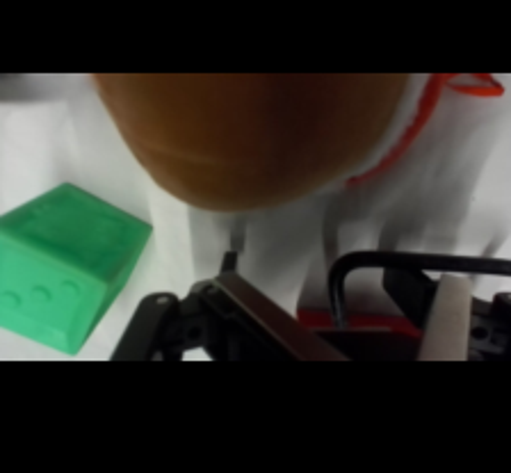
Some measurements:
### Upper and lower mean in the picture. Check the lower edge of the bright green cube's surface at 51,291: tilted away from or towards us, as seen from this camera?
away

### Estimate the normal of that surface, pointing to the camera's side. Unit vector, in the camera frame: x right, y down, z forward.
[-0.05, 0.42, -0.90]

